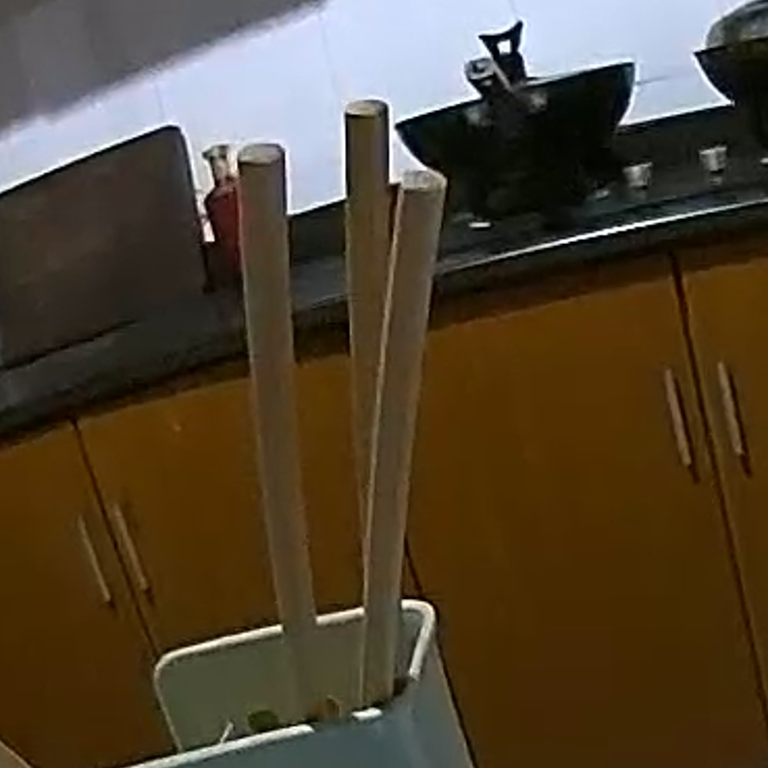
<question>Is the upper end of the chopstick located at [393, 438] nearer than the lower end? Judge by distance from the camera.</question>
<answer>yes</answer>
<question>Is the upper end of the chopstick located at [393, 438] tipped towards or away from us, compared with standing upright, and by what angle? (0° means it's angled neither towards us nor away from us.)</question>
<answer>26 deg towards</answer>
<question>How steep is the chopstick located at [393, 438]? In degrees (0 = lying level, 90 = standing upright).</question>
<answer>59 deg</answer>
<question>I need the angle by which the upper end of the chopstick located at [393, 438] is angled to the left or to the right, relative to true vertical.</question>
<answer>18 deg right</answer>
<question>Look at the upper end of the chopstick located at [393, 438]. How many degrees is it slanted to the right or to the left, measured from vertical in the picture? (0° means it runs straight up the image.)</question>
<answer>5 deg right</answer>
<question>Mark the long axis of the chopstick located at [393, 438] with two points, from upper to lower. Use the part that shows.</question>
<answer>[422, 171] and [377, 706]</answer>
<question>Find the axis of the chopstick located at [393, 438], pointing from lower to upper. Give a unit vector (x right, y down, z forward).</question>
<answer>[0.06, -0.84, -0.55]</answer>
